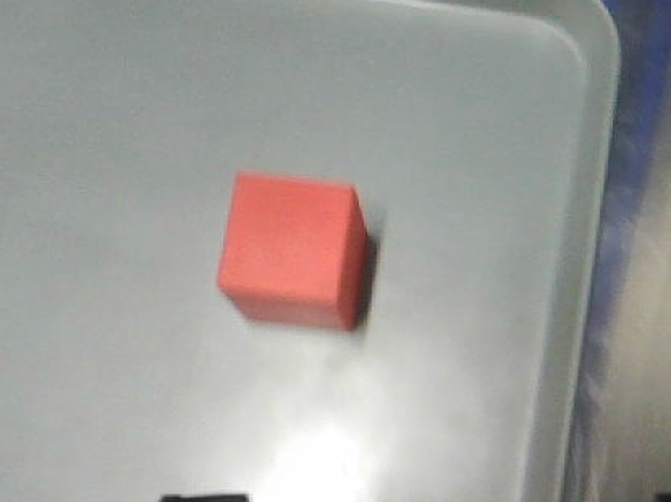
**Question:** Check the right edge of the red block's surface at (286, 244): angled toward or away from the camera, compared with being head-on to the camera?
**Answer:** Toward the camera

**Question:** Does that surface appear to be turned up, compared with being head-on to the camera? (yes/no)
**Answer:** Yes

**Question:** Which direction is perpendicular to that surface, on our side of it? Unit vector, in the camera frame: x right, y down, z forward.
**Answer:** (-0.17, -0.36, -0.92)

